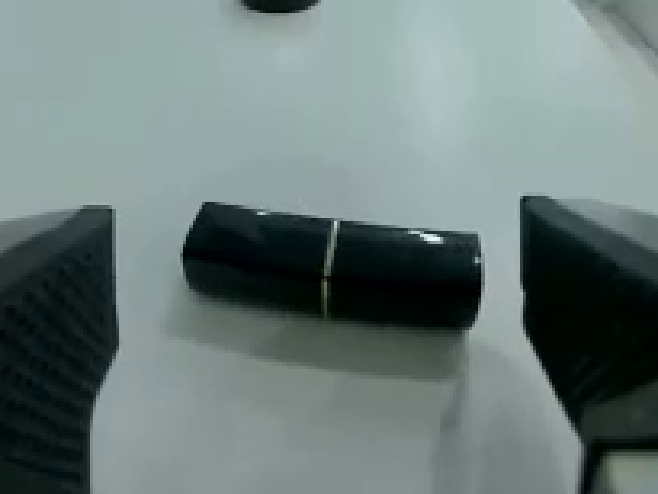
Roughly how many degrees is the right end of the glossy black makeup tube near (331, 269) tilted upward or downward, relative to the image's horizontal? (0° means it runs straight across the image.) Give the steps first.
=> Ends: right (480, 285); left (185, 242)
Result: downward by 8°
